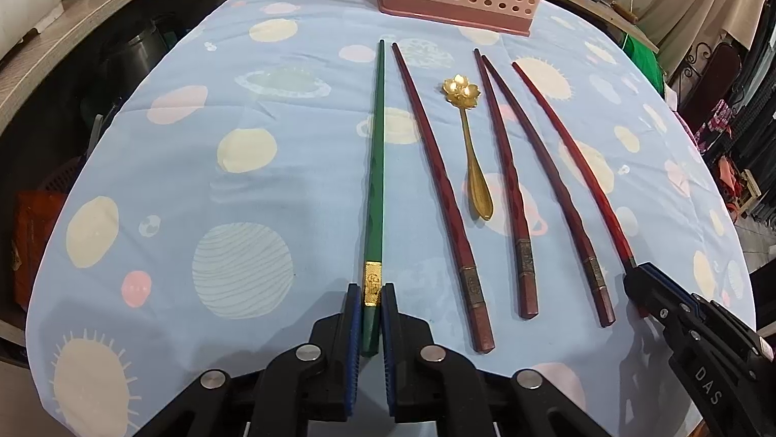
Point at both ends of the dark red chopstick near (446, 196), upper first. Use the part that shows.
(393, 43) and (485, 353)

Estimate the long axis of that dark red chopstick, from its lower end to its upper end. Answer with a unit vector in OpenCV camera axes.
[-0.15, -0.86, 0.49]

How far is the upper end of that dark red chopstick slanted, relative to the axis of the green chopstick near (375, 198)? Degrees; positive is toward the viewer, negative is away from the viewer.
4

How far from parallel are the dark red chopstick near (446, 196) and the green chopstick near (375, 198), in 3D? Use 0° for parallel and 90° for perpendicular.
9 degrees

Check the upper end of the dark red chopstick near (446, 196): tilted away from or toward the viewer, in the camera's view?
away from the viewer

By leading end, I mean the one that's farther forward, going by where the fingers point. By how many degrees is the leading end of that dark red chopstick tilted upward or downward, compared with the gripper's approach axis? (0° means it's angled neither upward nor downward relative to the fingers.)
43 degrees upward

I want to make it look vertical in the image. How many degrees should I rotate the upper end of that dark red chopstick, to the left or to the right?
turn it 17 degrees to the right

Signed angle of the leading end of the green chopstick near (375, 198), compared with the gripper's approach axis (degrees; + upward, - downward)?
42

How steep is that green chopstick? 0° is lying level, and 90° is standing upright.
1 degree

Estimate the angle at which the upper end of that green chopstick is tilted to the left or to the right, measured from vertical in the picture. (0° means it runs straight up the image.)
2 degrees to the right

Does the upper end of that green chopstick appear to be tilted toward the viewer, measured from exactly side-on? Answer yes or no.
no

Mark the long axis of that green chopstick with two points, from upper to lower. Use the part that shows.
(381, 40) and (368, 356)

